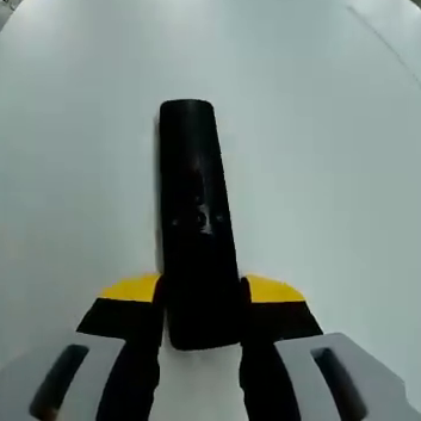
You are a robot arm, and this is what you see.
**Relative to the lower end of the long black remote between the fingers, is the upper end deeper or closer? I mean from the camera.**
deeper

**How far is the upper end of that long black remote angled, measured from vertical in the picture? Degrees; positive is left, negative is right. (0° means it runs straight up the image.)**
4

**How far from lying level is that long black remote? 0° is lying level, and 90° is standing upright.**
1°

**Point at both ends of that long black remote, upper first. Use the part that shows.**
(x=188, y=99) and (x=206, y=348)

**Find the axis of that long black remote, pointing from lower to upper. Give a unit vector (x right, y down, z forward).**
(-0.09, -0.95, 0.31)

